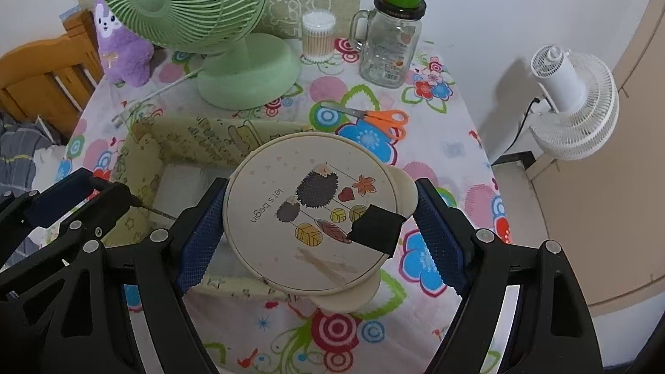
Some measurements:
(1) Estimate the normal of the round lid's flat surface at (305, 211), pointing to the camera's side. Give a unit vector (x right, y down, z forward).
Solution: x=0.03, y=-0.42, z=-0.91
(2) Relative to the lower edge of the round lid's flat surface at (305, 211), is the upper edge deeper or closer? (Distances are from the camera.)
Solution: Deeper.
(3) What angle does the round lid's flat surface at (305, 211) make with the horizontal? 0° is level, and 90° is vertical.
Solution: 2°.
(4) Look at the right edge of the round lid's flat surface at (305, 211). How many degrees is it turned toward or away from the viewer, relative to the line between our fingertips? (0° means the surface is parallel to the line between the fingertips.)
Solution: 0°.
